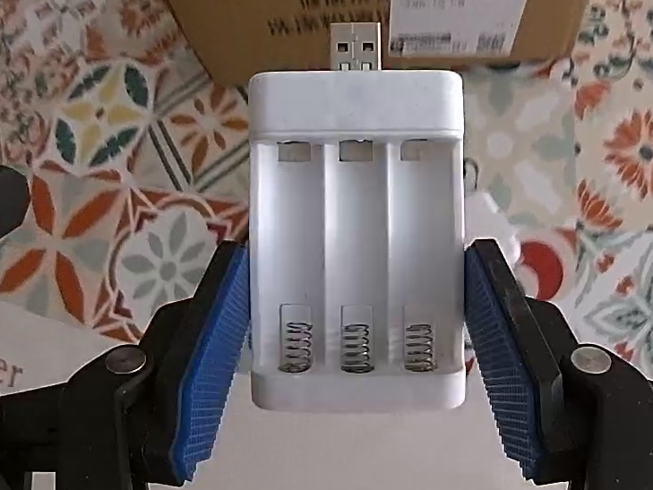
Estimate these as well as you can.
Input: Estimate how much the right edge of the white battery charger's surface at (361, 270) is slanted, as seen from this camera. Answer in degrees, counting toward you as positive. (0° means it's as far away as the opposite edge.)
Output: 1
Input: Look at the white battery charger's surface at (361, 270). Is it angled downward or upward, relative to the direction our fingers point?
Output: Up
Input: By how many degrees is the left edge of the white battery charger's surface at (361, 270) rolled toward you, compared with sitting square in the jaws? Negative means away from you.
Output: -1
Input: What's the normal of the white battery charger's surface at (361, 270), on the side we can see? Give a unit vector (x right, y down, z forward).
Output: x=-0.08, y=0.00, z=-1.00
